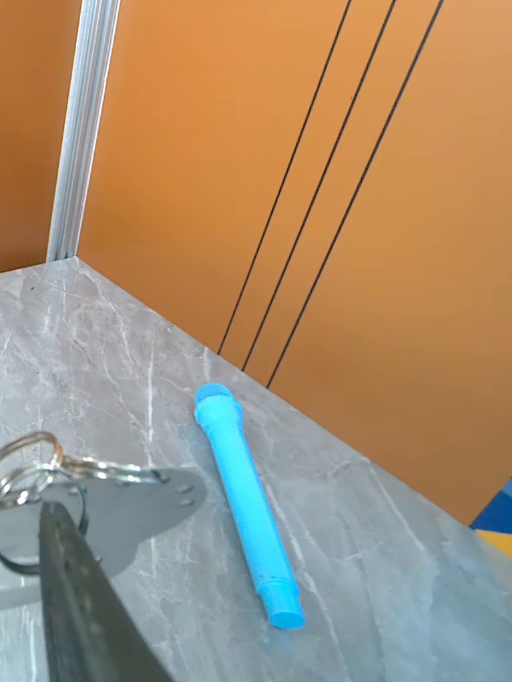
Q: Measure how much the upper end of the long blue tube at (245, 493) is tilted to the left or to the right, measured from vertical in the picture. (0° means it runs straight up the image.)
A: left by 19 deg
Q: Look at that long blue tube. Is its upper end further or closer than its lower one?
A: further
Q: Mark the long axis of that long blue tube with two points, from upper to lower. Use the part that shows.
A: (208, 384) and (292, 629)
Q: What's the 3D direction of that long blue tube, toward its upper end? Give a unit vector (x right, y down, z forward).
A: (-0.27, -0.62, 0.73)
